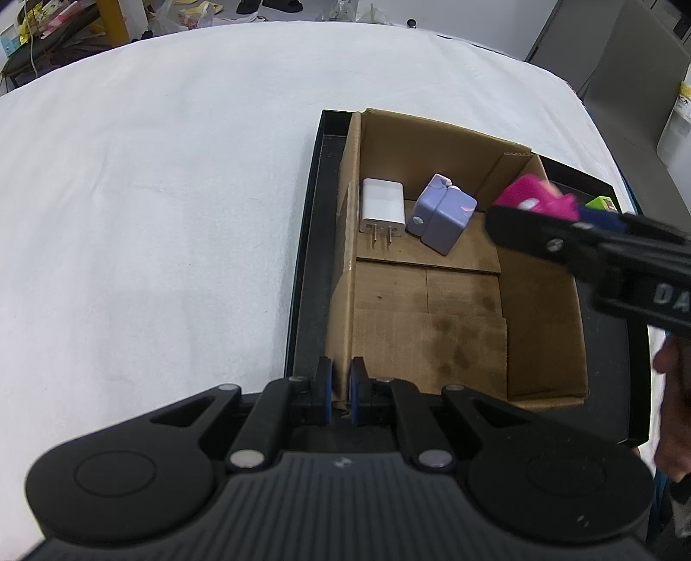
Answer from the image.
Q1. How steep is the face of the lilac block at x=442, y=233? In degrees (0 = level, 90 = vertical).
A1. 81 degrees.

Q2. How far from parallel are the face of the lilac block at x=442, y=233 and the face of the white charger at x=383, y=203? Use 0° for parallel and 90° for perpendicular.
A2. 83 degrees.

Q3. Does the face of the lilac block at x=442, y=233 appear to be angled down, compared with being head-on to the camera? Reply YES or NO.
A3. YES

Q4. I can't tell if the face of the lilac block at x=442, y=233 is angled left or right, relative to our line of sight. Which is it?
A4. Left.

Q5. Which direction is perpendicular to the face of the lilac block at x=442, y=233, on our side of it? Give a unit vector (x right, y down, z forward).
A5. x=-0.51, y=0.71, z=-0.49

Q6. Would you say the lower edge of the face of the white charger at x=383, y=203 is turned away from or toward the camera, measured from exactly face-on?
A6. Toward the camera.

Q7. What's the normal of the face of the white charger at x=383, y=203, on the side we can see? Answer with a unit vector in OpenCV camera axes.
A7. x=0.06, y=-0.41, z=-0.91

